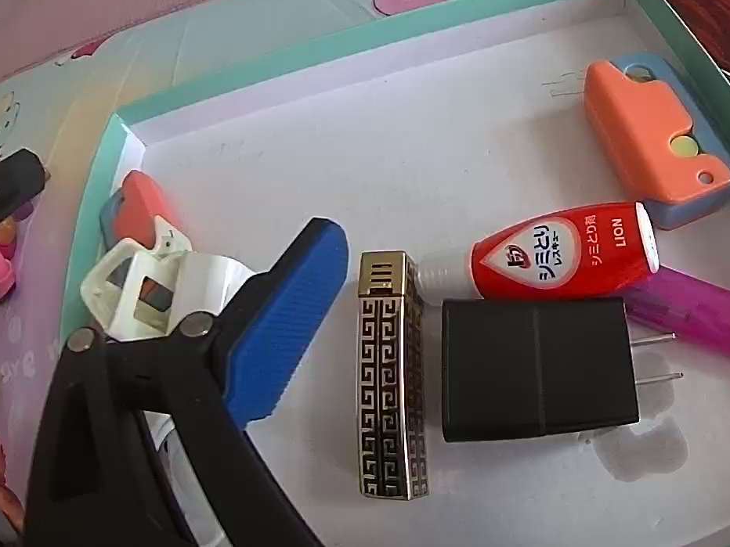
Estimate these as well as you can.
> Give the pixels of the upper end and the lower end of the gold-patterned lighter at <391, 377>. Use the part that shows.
<391, 251> and <400, 500>
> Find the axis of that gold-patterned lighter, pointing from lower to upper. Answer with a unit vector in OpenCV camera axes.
[0.07, -0.95, 0.31]
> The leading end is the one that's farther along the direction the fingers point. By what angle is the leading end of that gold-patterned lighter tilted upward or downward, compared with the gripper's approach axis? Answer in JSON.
{"direction": "up", "degrees": 35}
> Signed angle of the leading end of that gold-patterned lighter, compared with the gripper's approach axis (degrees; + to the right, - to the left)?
-8
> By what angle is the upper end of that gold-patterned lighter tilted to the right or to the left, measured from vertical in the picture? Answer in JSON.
{"direction": "left", "degrees": 2}
